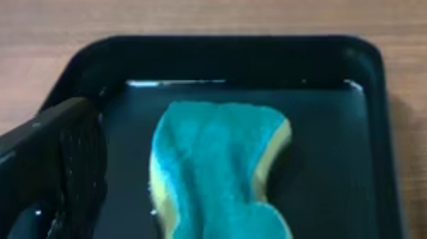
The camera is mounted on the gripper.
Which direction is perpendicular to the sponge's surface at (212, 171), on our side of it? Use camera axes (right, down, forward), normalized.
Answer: x=-0.14, y=-0.65, z=-0.75
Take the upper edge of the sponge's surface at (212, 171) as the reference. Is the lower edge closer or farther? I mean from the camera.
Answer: Closer.
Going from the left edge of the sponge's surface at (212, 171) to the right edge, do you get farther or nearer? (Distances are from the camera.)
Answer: Nearer.
